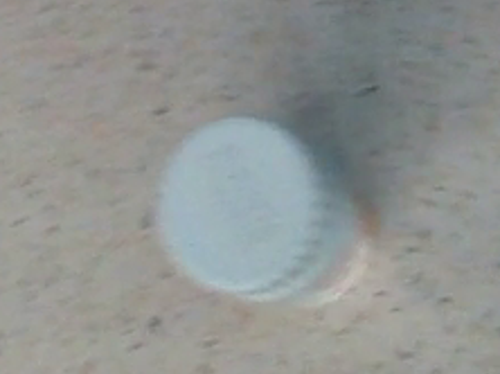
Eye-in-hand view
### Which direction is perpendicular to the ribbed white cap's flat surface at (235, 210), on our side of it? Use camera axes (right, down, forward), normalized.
x=-0.27, y=-0.15, z=-0.95

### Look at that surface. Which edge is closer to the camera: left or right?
the right edge

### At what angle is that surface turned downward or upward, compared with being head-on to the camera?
8 degrees upward

